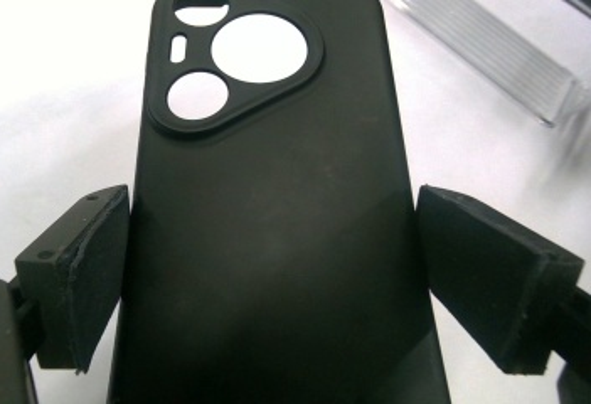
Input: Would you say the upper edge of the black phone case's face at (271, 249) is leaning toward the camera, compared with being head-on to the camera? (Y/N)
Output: N
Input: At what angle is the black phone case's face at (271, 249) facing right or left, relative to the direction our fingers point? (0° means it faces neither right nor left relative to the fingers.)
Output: 4 degrees left
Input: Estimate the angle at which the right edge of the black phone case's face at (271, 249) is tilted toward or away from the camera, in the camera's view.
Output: 3 degrees away
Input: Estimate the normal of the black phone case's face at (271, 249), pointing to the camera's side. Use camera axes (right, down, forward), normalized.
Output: [0.11, -0.36, -0.93]
